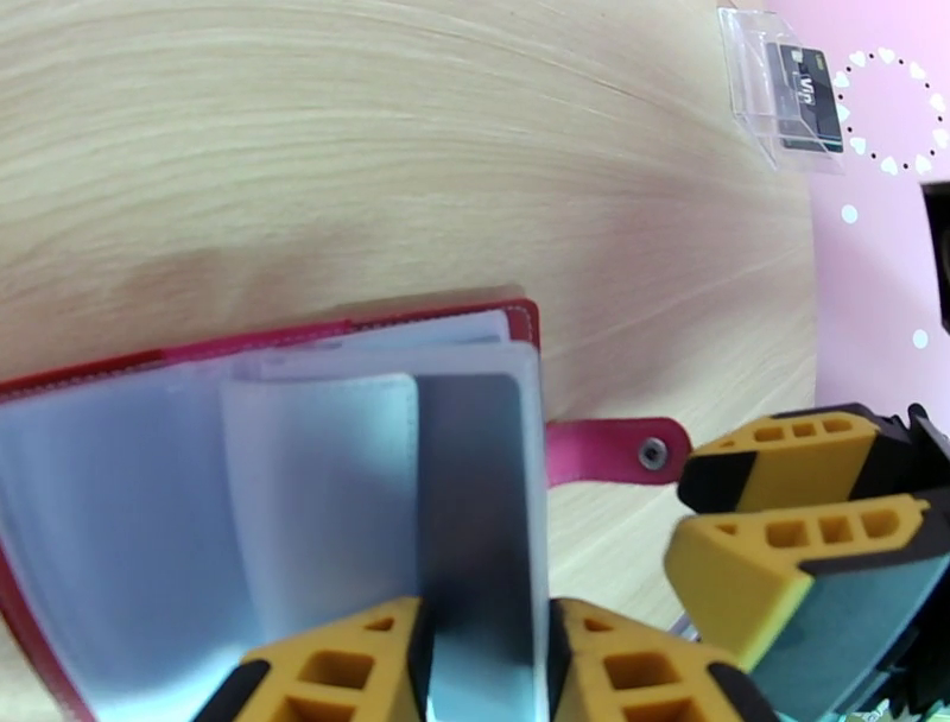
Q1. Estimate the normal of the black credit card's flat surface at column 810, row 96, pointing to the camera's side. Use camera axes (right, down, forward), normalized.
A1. [-0.20, 0.09, -0.98]

